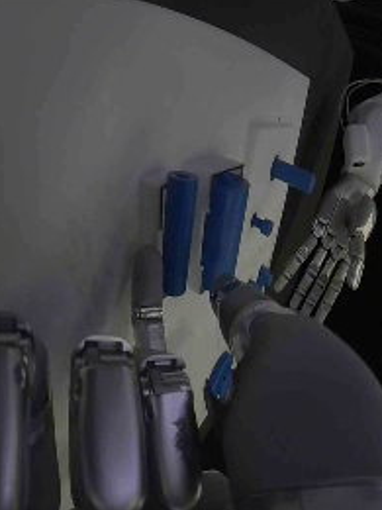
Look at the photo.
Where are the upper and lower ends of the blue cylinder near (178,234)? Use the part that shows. (184,171) and (173,296)
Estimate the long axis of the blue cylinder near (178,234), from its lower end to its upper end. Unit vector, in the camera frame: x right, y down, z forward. [0.12, -0.83, -0.54]
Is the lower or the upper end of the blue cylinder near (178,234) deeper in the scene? Lower.
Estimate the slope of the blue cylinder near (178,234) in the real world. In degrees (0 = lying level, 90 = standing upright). 4 deg.
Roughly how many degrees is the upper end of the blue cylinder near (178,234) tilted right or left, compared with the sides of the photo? 5 deg right.
